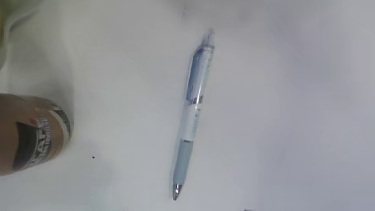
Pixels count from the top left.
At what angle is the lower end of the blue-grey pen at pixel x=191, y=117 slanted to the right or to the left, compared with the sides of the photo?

11° left

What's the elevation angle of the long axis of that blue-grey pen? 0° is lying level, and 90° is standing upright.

0°

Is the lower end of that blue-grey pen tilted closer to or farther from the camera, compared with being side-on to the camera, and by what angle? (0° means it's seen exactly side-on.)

0°

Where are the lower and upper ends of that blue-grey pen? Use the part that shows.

x=175, y=200 and x=208, y=28

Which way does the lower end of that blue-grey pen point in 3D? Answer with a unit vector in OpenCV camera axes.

x=-0.18, y=0.98, z=-0.04

